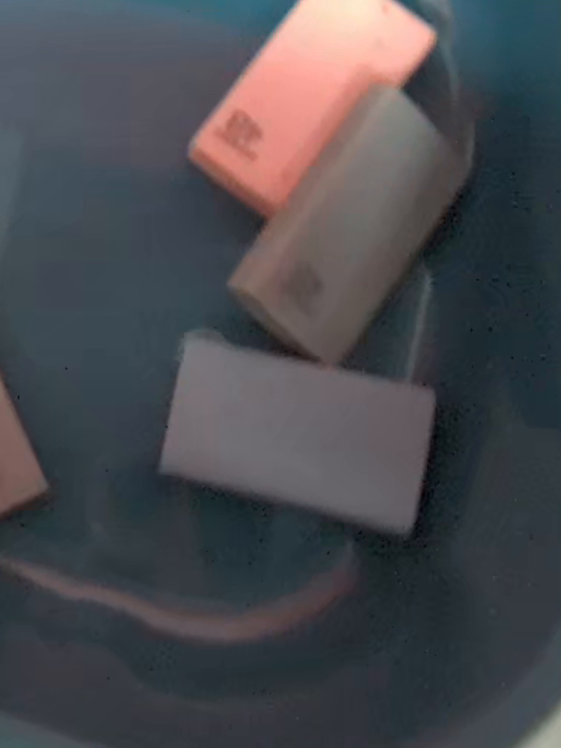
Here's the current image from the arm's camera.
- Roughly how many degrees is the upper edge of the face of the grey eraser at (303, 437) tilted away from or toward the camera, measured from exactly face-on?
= away by 5 deg
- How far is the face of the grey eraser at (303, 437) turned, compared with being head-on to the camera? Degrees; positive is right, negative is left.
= 7
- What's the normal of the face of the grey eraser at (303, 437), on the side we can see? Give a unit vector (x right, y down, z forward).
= x=0.09, y=-0.14, z=-0.99
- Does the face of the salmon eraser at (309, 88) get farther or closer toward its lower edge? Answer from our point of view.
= closer
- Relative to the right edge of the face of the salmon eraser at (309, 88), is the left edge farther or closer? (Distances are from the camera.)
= closer
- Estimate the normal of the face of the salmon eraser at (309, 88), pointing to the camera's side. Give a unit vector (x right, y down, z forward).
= x=0.14, y=-0.14, z=-0.98
